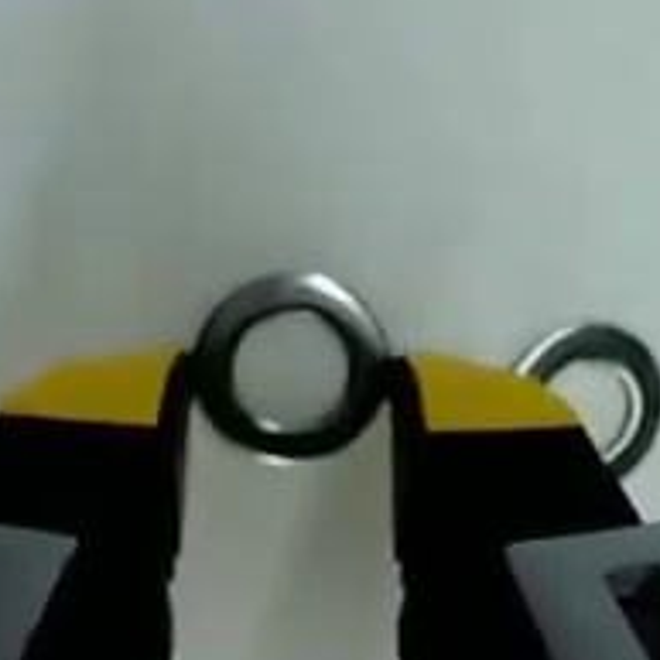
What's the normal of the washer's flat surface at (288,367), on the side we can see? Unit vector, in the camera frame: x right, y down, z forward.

x=0.07, y=0.09, z=-0.99

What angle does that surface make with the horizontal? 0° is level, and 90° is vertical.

1°

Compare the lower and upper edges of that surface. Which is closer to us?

Upper

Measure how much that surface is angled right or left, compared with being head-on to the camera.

1° right

